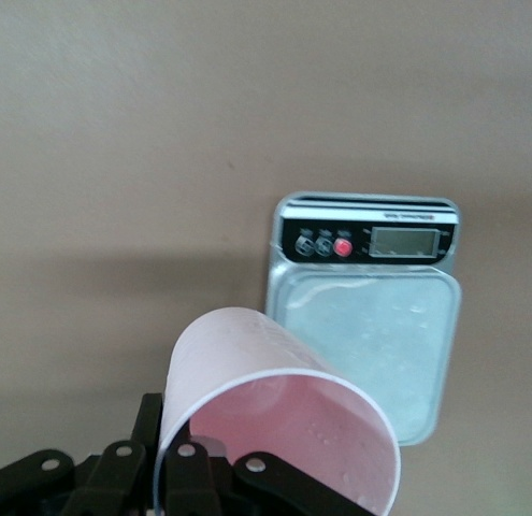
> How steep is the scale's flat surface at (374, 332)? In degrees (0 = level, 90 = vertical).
3°
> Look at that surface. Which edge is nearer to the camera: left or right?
Left
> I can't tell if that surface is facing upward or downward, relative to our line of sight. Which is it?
Down
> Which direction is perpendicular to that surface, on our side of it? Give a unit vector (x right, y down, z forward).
[0.28, 0.26, -0.92]
